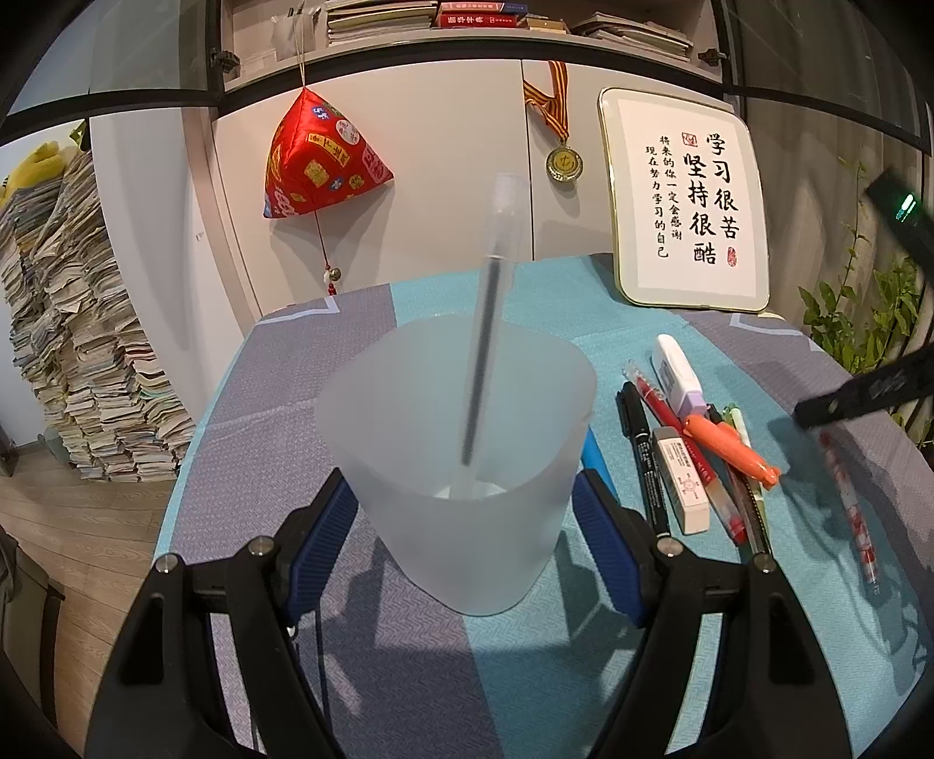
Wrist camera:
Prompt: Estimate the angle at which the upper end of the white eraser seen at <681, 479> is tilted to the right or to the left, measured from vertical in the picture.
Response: to the left by 19°

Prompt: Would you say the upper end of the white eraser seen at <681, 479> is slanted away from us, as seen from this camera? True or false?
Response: true

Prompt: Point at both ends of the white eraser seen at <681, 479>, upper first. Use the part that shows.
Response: <661, 426> and <699, 534>

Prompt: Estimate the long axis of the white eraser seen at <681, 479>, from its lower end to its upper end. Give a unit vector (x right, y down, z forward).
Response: x=0.05, y=-0.65, z=0.76

